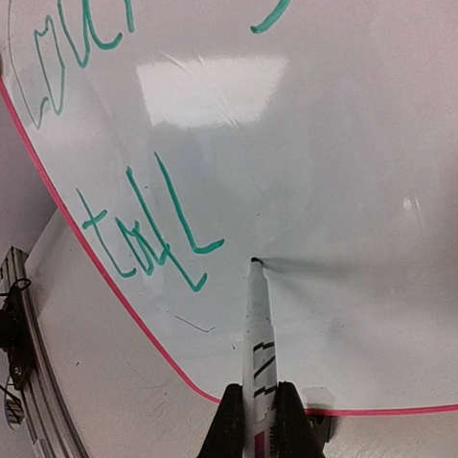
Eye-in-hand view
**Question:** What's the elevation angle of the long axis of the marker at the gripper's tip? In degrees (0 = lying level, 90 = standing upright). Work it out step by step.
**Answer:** Ends: lower (260, 457); upper (258, 258)
Axis, upper to lower (right, down, forward): [-0.07, 0.58, -0.81]
Up: [-0.54, -0.45, -0.71]
Result: 21 deg

